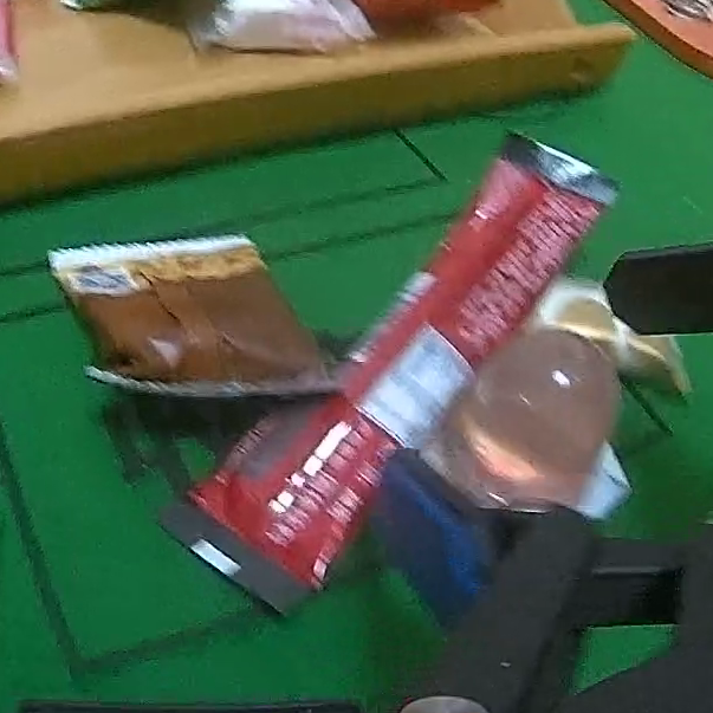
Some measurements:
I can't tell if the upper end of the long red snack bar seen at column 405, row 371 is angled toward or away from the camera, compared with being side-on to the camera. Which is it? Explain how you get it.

Ends: upper column 581, row 155; lower column 215, row 576
Axis, lower to upper (right, down, forward): x=0.60, y=-0.64, z=0.48
Result: away

